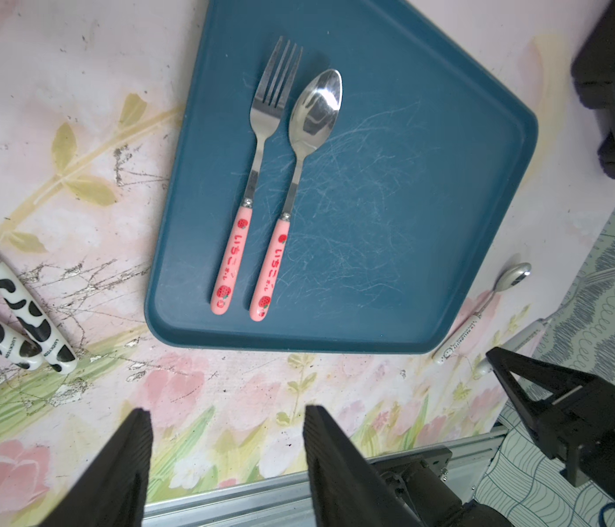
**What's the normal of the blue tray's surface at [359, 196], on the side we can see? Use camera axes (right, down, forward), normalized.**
(0.57, 0.35, -0.75)

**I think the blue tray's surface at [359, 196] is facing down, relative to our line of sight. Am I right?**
yes

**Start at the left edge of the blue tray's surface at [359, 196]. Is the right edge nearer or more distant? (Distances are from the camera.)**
more distant

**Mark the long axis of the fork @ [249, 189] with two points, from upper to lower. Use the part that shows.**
[287, 38] and [218, 314]

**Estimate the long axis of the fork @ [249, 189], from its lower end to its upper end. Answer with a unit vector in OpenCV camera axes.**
(0.29, -0.95, -0.12)

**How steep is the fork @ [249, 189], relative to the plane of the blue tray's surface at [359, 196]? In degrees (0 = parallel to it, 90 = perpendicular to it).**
4 deg

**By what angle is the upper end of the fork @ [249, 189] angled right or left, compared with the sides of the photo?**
right by 14 deg

